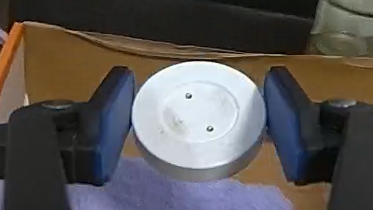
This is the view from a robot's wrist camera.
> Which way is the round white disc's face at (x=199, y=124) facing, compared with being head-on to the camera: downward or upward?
up
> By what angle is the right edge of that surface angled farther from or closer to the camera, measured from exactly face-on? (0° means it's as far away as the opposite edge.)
2 degrees closer
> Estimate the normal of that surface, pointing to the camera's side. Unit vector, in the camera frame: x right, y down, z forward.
x=-0.05, y=-0.51, z=-0.86
